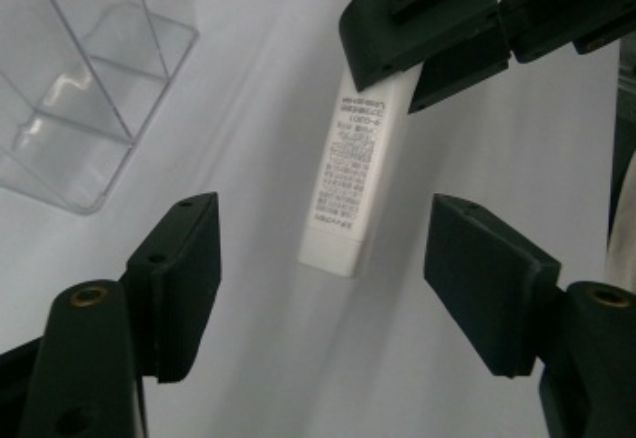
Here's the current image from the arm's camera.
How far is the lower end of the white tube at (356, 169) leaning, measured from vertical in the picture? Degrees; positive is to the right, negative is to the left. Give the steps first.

Ends: lower (327, 271); upper (387, 58)
Result: -16

